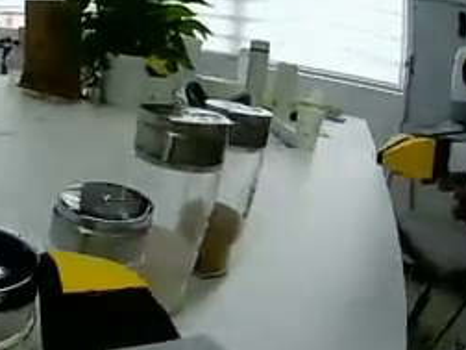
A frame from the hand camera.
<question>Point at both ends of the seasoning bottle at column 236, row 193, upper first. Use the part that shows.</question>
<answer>column 258, row 105 and column 205, row 277</answer>
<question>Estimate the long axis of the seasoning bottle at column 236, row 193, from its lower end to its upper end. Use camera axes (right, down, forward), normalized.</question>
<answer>(0.26, -0.94, -0.24)</answer>
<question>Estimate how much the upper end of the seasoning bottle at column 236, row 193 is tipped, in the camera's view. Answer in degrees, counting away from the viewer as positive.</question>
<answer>-17</answer>
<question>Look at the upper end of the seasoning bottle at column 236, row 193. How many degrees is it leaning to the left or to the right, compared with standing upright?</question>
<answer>1° right</answer>
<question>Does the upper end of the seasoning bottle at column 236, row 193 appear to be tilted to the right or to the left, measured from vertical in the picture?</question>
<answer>Right</answer>
